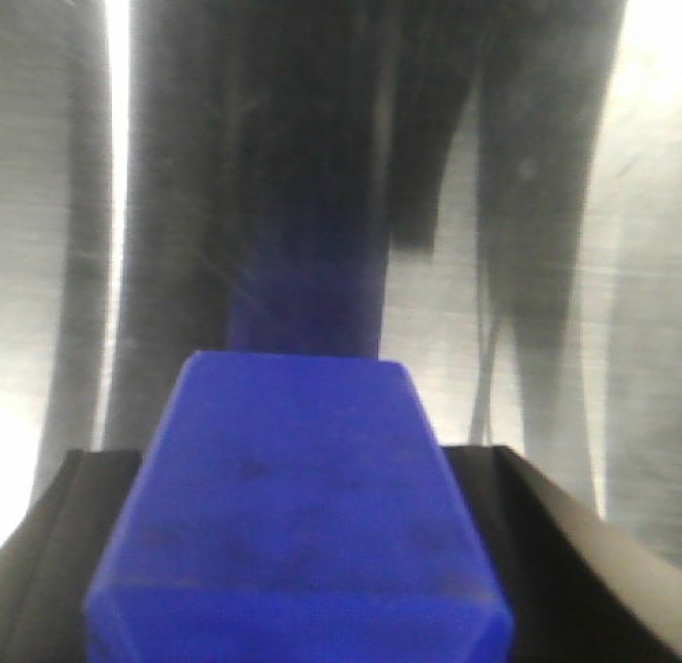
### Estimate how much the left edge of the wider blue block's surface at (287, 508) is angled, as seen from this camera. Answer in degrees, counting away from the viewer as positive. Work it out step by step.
Normal (right, down, forward): x=0.07, y=-0.92, z=-0.38
Result: -4

